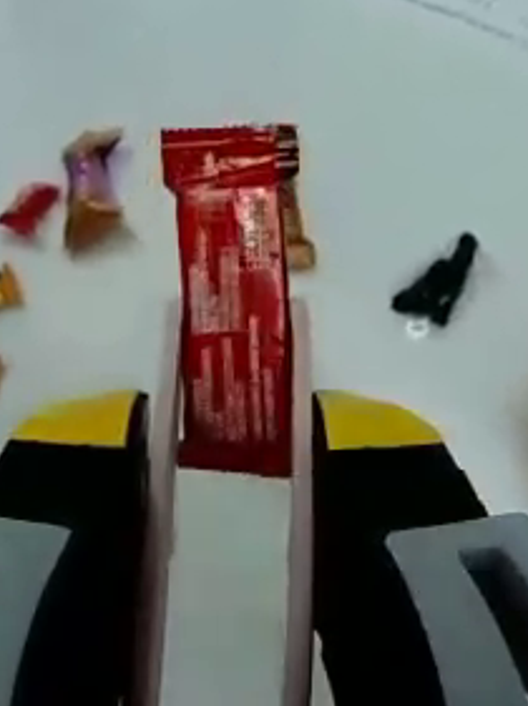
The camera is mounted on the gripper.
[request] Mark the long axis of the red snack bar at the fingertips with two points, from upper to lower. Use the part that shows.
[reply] [227, 128] and [238, 478]
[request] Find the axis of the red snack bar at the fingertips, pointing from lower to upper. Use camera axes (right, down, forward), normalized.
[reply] x=-0.05, y=-1.00, z=0.07
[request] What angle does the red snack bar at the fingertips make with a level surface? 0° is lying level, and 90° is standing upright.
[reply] 15 degrees.
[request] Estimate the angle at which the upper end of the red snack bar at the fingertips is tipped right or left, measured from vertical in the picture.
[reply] 2 degrees left.
